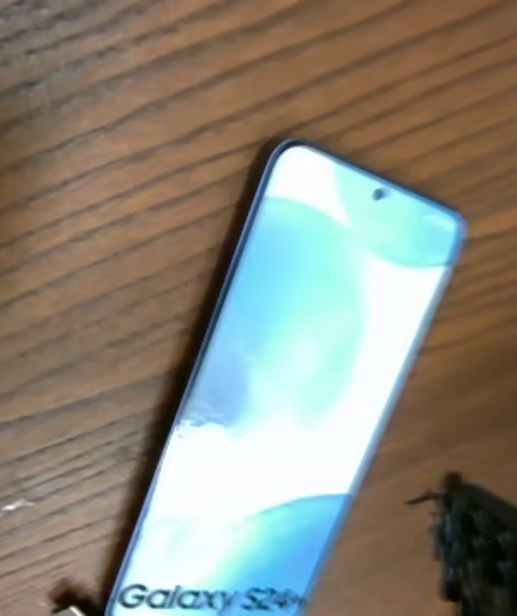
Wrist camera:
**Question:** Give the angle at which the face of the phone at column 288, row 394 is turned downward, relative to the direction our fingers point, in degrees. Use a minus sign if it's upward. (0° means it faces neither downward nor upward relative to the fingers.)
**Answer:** -9

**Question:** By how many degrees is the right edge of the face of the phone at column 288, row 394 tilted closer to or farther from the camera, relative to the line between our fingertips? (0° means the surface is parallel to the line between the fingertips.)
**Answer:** 20° farther from the camera

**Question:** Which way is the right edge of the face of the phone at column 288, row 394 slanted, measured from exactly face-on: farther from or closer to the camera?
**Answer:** farther from the camera

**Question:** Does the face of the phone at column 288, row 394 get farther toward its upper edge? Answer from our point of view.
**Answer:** nope

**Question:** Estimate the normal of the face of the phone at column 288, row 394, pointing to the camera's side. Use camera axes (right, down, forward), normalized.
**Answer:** [0.44, 0.28, -0.85]

